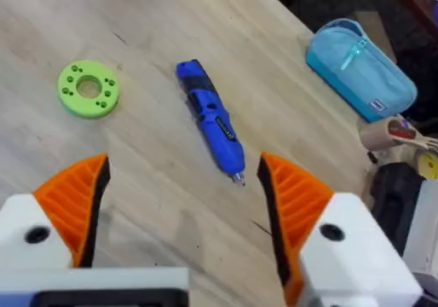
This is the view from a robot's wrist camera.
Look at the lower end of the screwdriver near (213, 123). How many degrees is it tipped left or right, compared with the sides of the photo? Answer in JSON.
{"direction": "right", "degrees": 25}

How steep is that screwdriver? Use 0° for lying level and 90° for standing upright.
2°

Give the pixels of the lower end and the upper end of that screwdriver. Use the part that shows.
(242, 185) and (184, 60)

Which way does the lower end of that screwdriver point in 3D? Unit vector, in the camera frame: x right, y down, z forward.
[0.42, 0.91, -0.03]

